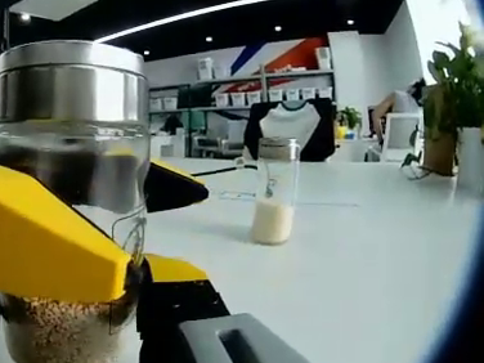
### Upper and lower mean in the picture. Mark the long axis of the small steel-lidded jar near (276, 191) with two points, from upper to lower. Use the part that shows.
(279, 138) and (267, 244)

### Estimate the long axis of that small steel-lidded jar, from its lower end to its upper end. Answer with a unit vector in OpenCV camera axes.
[0.06, -0.98, -0.18]

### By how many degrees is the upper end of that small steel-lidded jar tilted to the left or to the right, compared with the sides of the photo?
6 degrees right

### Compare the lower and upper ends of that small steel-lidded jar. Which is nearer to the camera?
Upper

